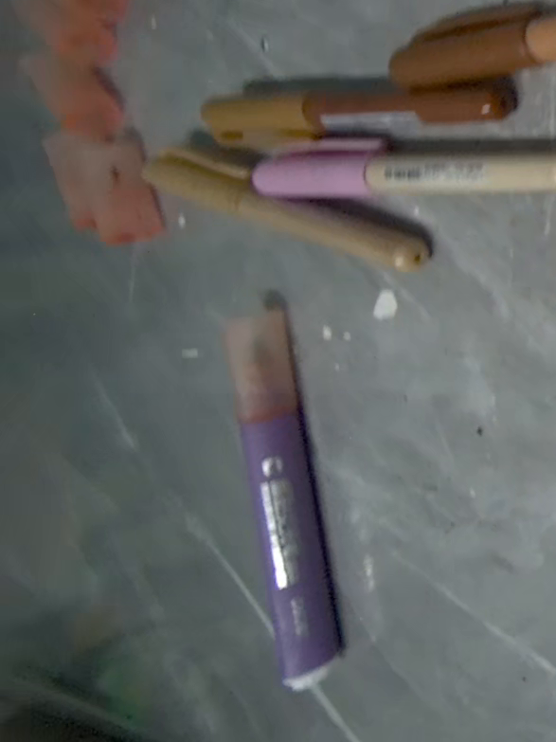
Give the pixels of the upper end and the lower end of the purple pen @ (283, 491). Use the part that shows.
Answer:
(250, 313) and (319, 682)
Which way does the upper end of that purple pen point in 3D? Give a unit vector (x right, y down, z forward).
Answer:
x=-0.22, y=-0.96, z=-0.18
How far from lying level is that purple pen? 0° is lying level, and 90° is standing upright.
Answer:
0 deg
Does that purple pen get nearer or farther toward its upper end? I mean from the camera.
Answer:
nearer
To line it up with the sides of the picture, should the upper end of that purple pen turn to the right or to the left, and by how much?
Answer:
turn it right by 11 deg
